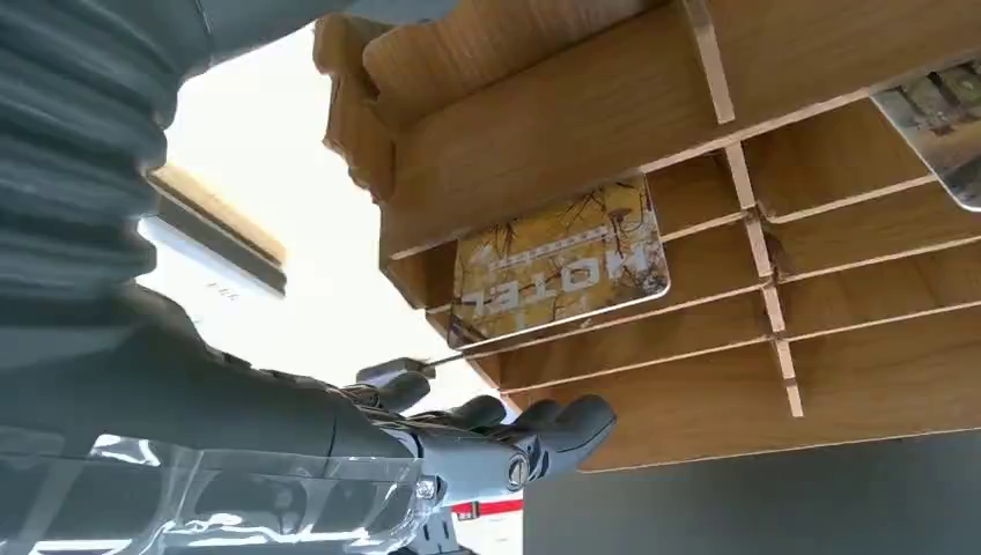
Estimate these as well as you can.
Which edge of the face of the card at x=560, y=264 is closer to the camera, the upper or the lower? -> the lower edge
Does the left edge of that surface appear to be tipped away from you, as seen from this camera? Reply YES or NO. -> YES
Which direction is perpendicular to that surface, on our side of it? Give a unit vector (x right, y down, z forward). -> (-0.48, -0.58, -0.66)
